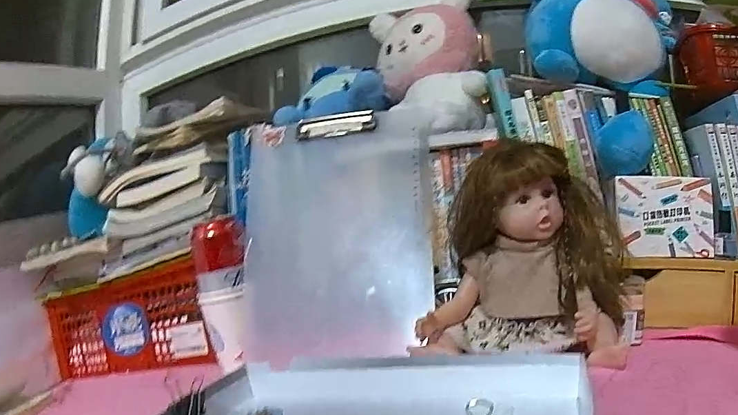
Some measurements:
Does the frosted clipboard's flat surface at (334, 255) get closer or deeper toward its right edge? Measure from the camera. Closer.
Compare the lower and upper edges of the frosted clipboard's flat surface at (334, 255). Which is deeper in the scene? Upper.
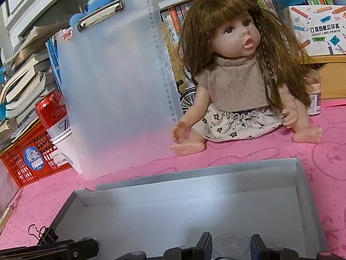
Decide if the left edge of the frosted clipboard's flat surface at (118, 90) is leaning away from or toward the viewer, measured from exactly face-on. Away.
